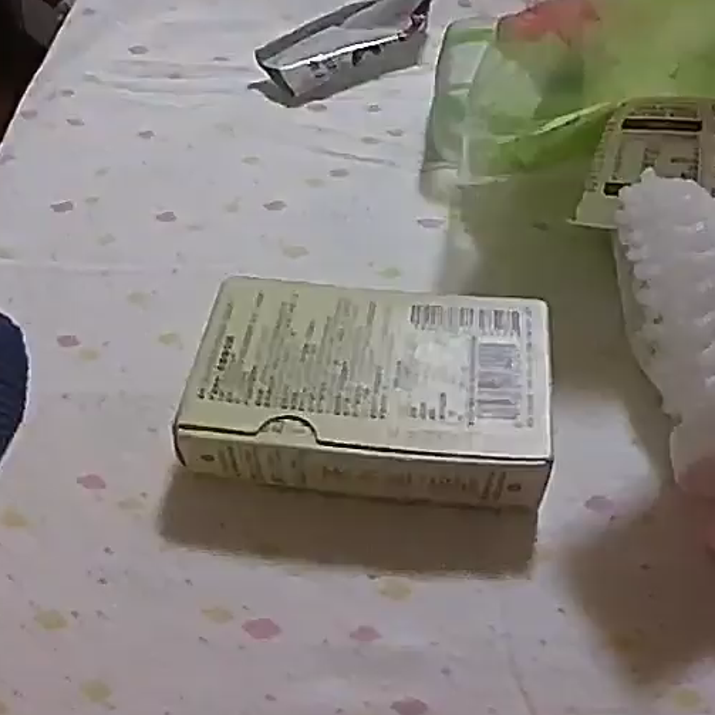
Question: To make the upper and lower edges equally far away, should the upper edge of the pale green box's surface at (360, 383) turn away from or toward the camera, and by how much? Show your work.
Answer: Normal (right, down, forward): (0.00, -0.65, -0.76)
Result: Turn it 39 deg toward the camera

